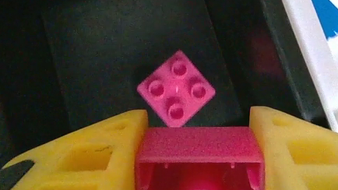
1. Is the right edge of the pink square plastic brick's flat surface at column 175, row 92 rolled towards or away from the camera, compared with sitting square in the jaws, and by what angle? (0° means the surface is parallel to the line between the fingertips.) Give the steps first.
Normal (right, down, forward): [0.12, 0.11, -0.99]
Line between the fingertips: [1.00, 0.00, -0.10]
Result: 13° away
